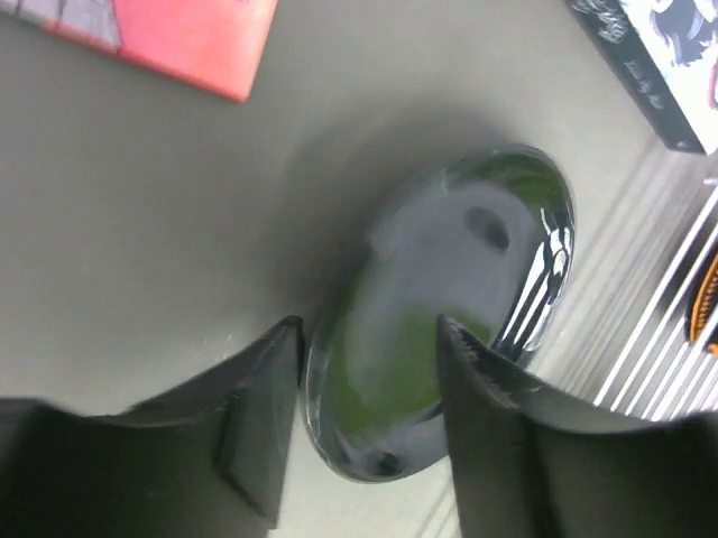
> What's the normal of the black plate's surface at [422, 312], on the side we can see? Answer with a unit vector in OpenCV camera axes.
[0.46, 0.26, -0.85]
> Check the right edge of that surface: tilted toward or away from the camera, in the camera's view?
Away.
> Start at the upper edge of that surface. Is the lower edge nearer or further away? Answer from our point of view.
Further away.
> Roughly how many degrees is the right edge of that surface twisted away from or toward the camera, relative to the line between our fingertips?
29° away.
